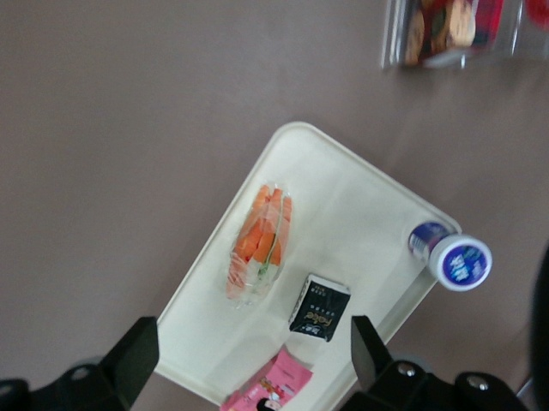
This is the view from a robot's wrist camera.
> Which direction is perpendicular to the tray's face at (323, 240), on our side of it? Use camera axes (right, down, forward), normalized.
(-0.02, 0.20, -0.98)
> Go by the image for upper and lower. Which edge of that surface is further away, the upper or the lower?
lower
